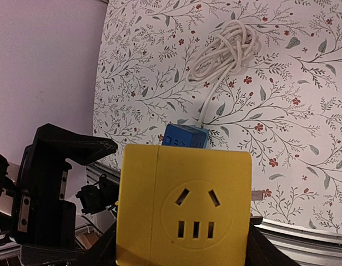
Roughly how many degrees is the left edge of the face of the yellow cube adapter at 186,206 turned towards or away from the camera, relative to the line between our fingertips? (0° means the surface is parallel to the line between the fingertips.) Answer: 2 deg towards
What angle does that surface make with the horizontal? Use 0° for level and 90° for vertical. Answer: 40 deg
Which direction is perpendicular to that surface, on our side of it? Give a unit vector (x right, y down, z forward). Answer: x=-0.02, y=-0.27, z=-0.96
